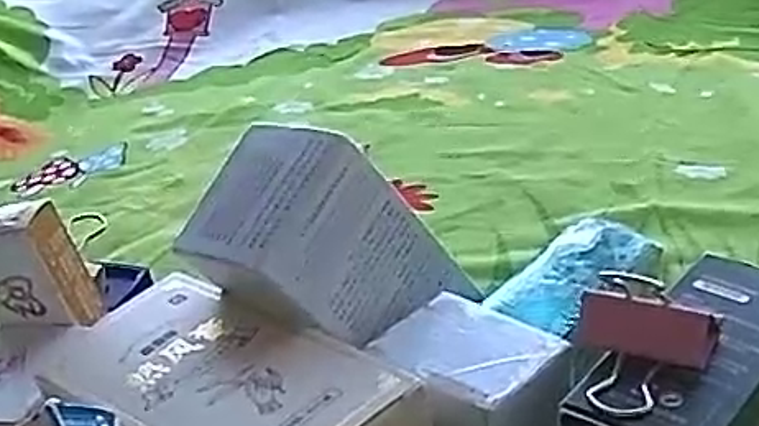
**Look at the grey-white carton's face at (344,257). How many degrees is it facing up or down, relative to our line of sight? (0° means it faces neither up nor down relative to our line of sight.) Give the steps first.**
Normal (right, down, forward): x=0.70, y=0.08, z=-0.71
Result: 8° down

